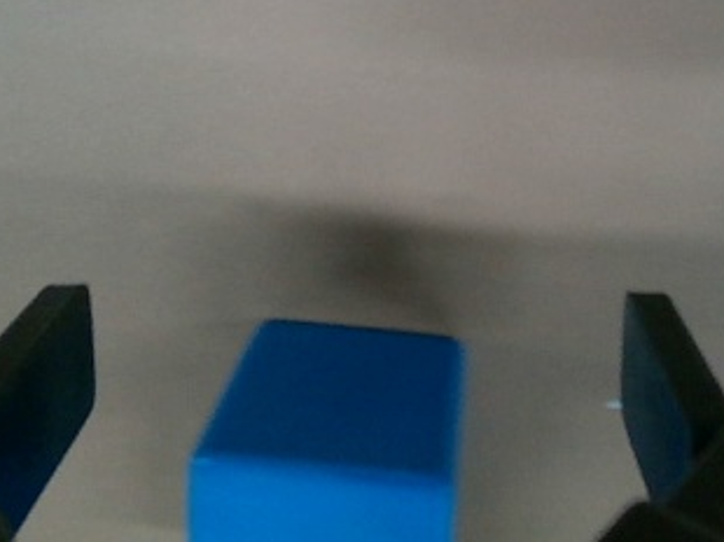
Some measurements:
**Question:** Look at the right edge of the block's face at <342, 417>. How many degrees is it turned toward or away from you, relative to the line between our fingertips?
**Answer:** 6° away

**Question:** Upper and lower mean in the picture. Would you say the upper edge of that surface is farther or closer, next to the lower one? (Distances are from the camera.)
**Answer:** farther

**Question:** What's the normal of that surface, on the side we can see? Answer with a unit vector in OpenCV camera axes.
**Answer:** x=0.06, y=-0.87, z=-0.48

